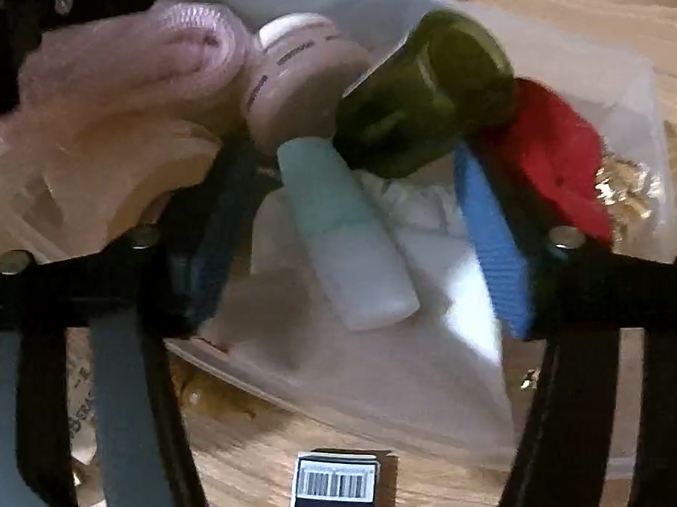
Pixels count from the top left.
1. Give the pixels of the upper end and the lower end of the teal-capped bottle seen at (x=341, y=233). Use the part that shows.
(x=296, y=137) and (x=389, y=327)
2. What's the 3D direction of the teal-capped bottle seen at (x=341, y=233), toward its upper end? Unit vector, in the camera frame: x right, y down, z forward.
[-0.38, -0.83, 0.40]
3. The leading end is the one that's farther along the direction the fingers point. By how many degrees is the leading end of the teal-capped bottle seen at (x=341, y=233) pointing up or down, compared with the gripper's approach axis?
23° up
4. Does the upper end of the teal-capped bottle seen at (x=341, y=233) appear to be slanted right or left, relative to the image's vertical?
Left
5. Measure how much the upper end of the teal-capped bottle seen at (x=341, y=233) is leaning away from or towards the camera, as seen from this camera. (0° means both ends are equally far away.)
27° away from the camera
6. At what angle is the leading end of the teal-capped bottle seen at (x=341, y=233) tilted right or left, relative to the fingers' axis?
25° left
